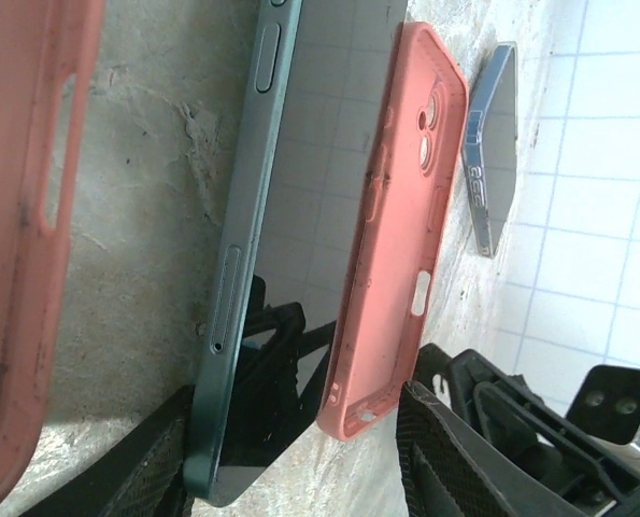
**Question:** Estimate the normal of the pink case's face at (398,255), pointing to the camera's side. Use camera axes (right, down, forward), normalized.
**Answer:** (0.85, 0.18, -0.50)

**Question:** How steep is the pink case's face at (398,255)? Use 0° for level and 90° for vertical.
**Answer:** 1°

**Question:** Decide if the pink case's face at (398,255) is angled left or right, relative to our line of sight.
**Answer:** right

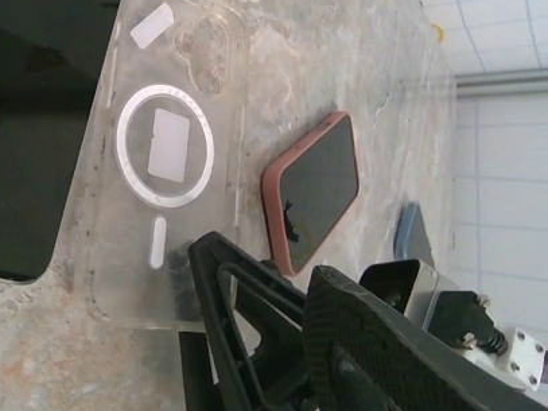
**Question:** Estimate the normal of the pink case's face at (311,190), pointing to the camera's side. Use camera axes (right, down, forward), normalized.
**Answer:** (0.91, 0.05, -0.42)

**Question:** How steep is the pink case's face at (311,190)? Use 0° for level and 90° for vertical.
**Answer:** 1°

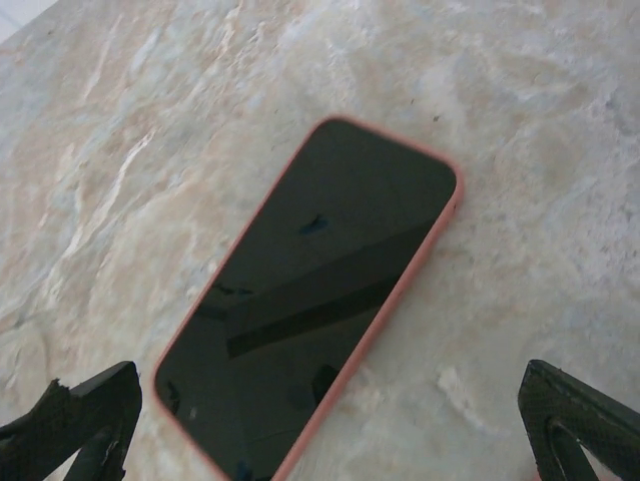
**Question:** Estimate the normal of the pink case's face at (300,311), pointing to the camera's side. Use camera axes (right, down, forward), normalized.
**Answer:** (-0.36, -0.28, -0.89)

